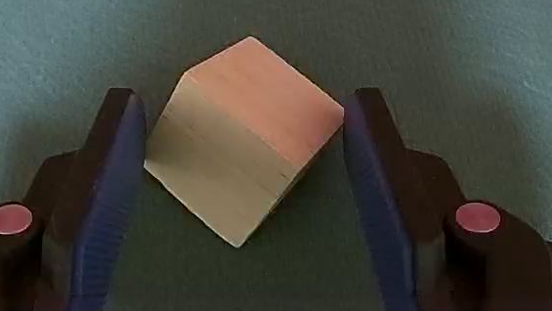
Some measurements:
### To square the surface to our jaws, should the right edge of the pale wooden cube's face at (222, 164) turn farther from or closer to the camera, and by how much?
Turn it 27 deg farther from the camera

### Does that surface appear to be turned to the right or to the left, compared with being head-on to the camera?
Left

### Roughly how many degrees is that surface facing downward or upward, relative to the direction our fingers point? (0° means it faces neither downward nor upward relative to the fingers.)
8 deg up

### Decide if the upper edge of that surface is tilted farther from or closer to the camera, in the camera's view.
Closer

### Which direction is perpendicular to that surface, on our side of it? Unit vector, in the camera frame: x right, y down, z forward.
(-0.40, 0.41, -0.82)

